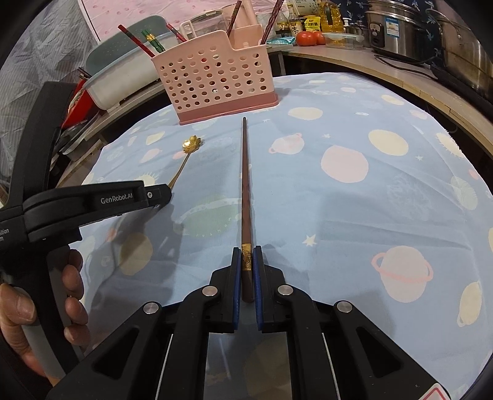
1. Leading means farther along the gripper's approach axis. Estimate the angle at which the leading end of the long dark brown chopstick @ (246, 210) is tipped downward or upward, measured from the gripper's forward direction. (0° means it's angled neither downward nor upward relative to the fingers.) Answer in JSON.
{"direction": "up", "degrees": 35}
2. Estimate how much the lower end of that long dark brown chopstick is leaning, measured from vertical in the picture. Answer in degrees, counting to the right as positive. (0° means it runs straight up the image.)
1
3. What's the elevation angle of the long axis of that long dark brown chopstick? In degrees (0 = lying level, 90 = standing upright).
2 degrees
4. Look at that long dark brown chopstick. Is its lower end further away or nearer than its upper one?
nearer
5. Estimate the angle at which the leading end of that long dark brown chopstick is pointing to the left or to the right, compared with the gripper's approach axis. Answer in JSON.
{"direction": "left", "degrees": 1}
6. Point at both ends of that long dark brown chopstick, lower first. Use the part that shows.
(248, 302) and (244, 117)
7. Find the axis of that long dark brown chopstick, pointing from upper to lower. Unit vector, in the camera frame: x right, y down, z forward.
[0.01, 0.73, -0.68]
